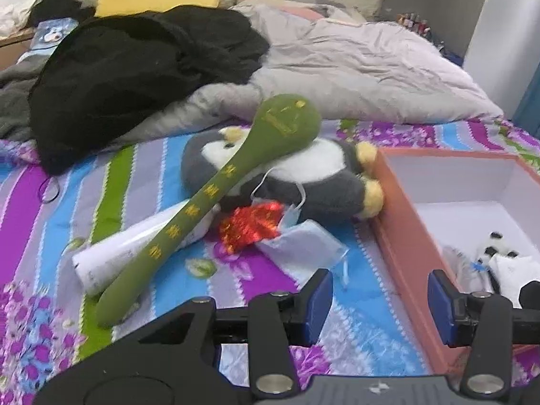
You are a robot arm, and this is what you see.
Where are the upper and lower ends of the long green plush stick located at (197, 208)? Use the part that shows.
(309, 102) and (98, 324)
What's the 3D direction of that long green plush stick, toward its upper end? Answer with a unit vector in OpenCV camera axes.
(0.64, -0.68, 0.34)
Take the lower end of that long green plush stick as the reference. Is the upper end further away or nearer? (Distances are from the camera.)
Further away
